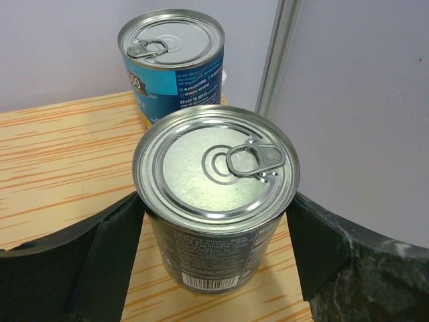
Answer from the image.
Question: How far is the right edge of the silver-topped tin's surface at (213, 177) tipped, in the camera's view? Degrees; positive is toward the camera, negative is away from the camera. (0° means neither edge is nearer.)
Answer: -1

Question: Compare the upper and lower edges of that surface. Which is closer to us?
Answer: lower

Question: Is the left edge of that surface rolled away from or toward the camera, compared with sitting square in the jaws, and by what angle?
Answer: toward by 2 degrees

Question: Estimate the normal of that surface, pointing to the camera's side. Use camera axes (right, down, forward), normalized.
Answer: [0.01, -0.62, -0.79]

